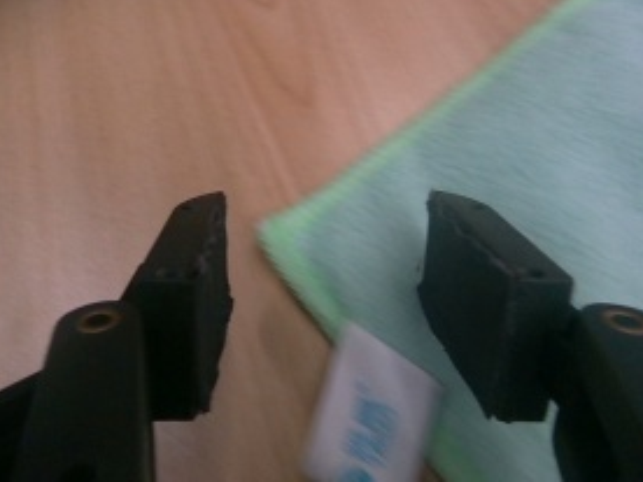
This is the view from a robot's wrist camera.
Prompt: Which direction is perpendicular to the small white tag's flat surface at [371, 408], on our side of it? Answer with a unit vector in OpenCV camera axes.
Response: x=-0.07, y=-0.34, z=-0.94

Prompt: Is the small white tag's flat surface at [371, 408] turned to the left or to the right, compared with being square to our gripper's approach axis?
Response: Left

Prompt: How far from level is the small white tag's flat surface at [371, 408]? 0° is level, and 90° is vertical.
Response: 0 degrees

